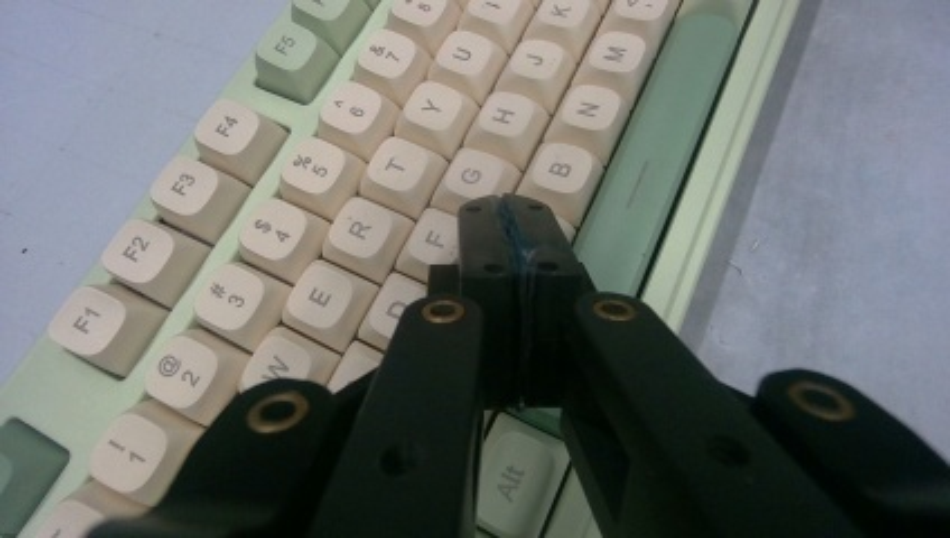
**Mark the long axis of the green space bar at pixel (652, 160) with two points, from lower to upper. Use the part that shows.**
(600, 286) and (714, 11)

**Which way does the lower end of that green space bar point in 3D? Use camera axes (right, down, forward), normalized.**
[-0.43, 0.86, -0.27]

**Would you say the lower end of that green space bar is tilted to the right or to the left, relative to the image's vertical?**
to the left

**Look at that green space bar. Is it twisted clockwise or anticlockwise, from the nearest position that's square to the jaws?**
clockwise

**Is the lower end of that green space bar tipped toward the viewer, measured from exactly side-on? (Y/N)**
Y

